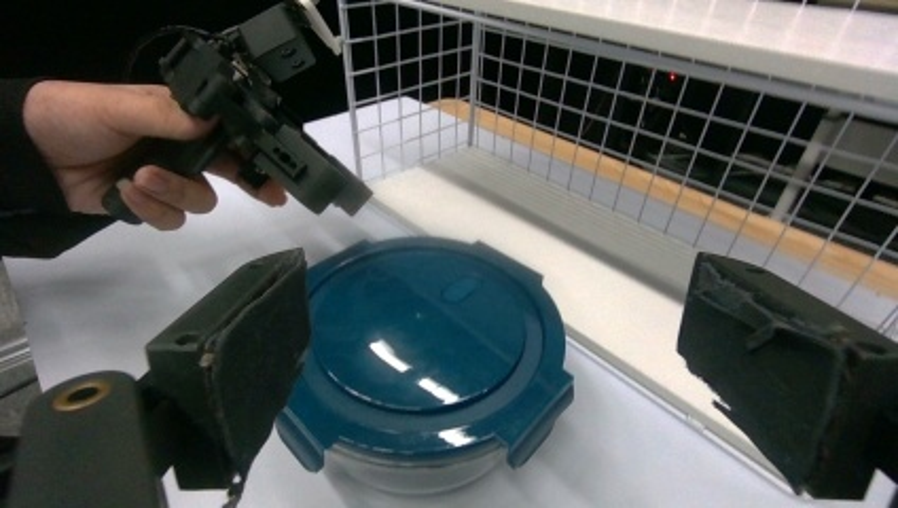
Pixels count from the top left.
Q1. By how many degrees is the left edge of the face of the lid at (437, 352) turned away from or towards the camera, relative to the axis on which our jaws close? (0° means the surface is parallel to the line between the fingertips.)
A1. towards by 2 degrees

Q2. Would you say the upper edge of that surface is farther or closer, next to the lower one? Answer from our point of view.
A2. farther

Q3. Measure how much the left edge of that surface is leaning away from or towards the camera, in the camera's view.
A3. towards by 2 degrees

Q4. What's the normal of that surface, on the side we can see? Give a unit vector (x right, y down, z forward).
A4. (0.04, -0.78, -0.63)

